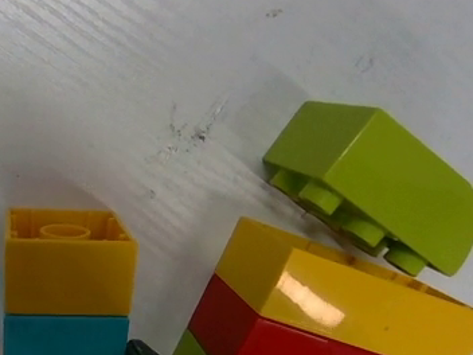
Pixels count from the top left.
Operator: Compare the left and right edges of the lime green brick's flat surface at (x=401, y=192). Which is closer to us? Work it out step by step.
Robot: Normal (right, down, forward): [0.42, 0.15, -0.90]
Result: left
